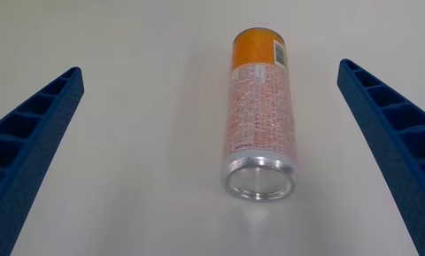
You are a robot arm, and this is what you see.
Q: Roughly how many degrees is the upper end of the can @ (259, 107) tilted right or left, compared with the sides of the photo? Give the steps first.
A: Ends: upper (257, 27); lower (261, 200)
Result: 2 degrees left
